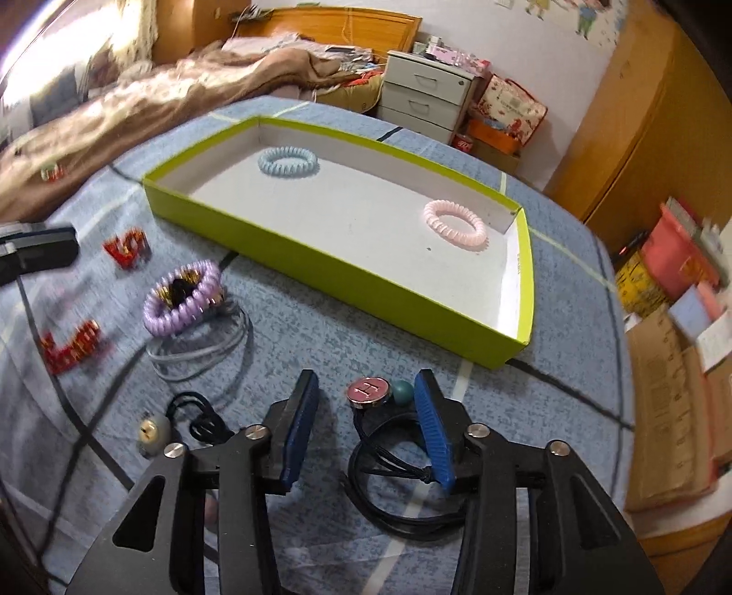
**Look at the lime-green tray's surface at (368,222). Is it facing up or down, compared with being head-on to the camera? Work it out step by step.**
Normal (right, down, forward): [0.18, -0.57, -0.80]
Result: up

